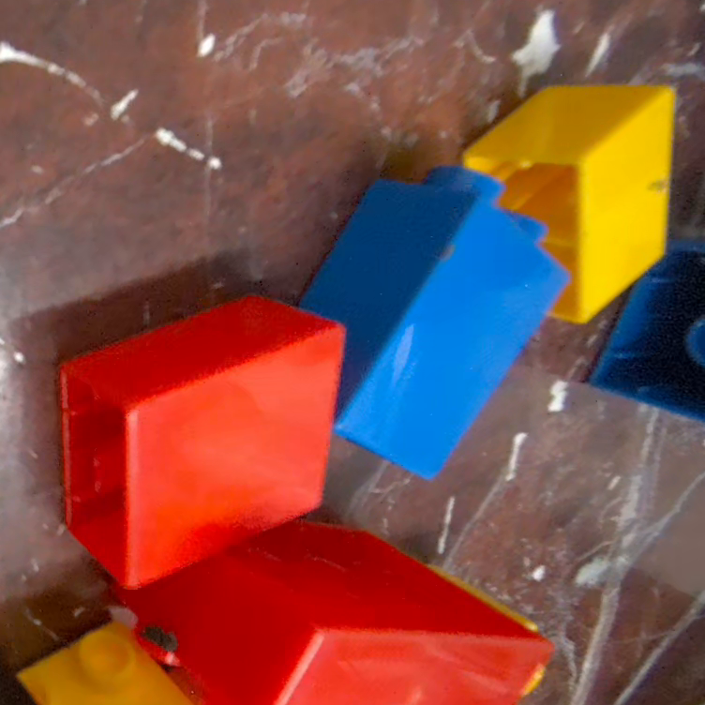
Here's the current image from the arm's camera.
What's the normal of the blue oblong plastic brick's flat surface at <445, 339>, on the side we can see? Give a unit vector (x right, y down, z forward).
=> [0.79, 0.35, -0.51]
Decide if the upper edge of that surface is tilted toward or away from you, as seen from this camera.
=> toward me
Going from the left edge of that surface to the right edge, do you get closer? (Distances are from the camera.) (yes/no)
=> no
